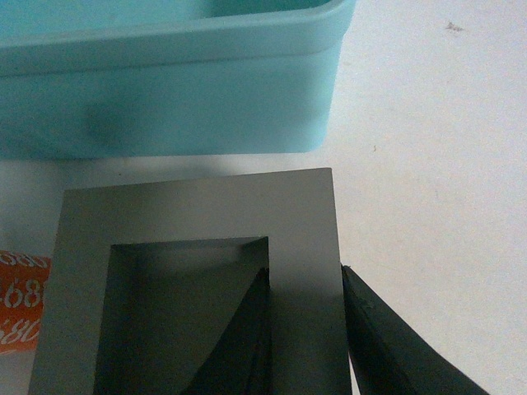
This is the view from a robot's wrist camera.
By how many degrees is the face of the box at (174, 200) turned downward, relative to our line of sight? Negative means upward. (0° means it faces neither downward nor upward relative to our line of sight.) -18
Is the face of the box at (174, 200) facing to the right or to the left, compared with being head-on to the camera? to the left
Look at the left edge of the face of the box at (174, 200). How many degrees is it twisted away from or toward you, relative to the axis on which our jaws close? 8° away from me
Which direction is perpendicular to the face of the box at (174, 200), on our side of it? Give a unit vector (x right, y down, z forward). [-0.13, -0.30, -0.94]
